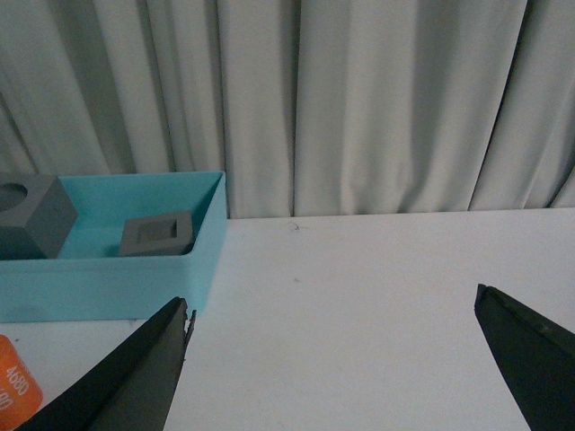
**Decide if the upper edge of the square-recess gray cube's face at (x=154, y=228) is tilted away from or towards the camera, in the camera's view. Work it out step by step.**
Normal (right, down, forward): (-0.03, -0.84, -0.54)
Result: Away from the camera

